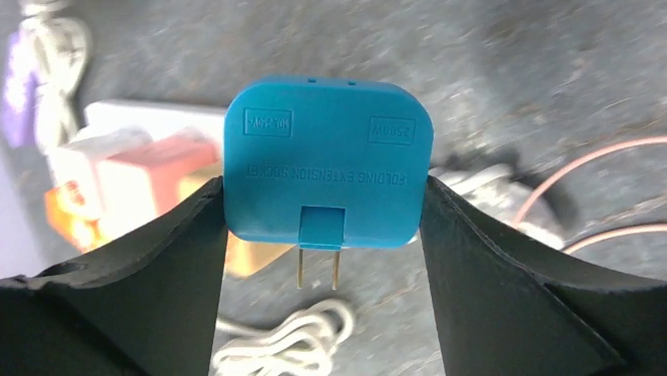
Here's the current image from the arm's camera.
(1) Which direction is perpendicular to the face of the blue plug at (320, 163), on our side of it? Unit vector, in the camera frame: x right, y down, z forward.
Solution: (0.02, 0.40, -0.91)
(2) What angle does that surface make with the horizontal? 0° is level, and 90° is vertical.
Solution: 35 degrees
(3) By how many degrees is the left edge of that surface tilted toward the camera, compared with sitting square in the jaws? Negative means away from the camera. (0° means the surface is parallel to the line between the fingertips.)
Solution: 1
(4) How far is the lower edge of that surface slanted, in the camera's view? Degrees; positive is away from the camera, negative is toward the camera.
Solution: 21
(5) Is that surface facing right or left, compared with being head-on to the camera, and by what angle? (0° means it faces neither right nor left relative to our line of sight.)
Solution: 0 degrees
